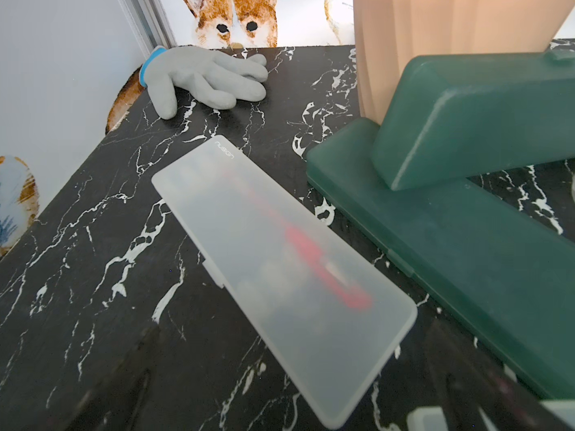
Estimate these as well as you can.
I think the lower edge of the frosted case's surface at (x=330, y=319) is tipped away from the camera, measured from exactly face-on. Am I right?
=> No.
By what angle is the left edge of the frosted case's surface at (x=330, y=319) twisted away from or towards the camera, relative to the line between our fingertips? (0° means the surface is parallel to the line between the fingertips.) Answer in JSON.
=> {"direction": "away", "degrees": 7}
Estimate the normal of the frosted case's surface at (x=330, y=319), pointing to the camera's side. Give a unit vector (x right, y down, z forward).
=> x=-0.15, y=-0.58, z=-0.80
